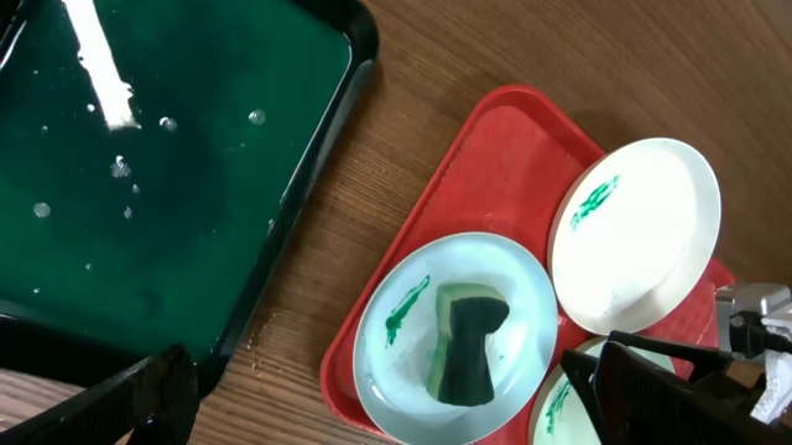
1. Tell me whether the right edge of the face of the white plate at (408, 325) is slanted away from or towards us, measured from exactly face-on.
Away.
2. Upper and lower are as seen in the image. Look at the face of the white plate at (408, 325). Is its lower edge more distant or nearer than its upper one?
More distant.
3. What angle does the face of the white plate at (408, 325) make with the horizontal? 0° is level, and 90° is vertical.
3 degrees.
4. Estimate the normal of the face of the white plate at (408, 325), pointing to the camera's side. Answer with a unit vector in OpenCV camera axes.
x=0.31, y=0.17, z=-0.94
